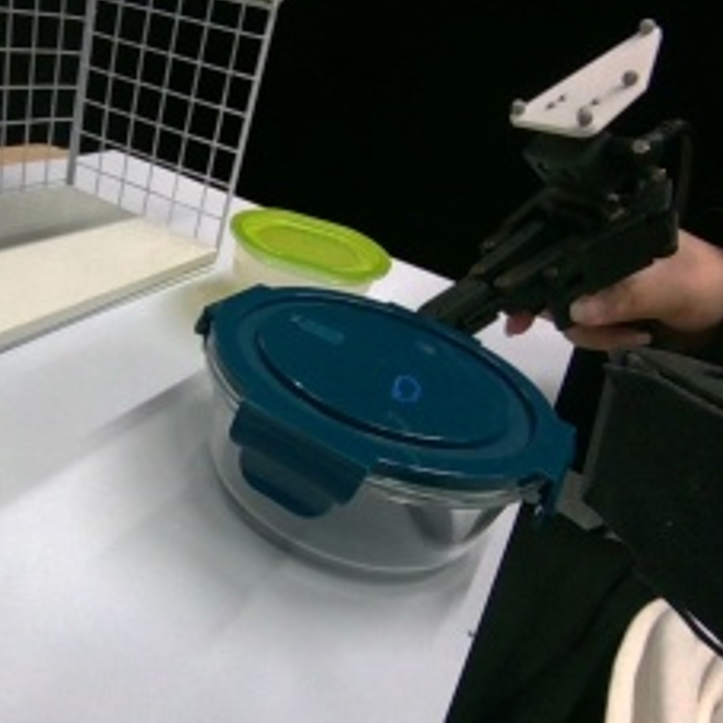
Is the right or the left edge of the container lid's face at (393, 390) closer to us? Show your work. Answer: Normal (right, down, forward): [0.31, -0.83, -0.46]
Result: The left edge
